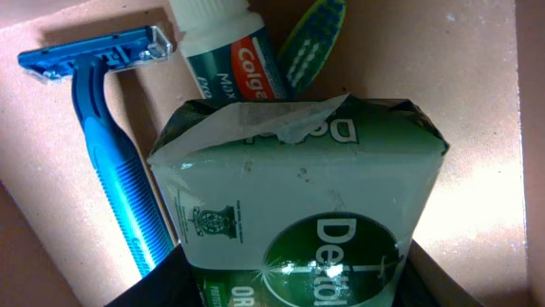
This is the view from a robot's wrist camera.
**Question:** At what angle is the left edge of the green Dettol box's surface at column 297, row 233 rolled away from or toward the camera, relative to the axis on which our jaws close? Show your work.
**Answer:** Normal (right, down, forward): (-0.07, 0.44, -0.90)
Line between the fingertips: (1.00, 0.01, -0.10)
Result: Toward by 1°.

